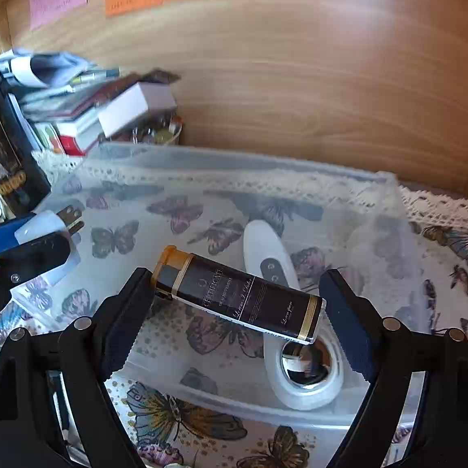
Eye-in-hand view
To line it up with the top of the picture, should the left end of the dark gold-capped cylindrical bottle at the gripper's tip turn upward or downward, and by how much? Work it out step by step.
Ends: left <156, 264>; right <320, 323>
Result: Turn it 20° downward
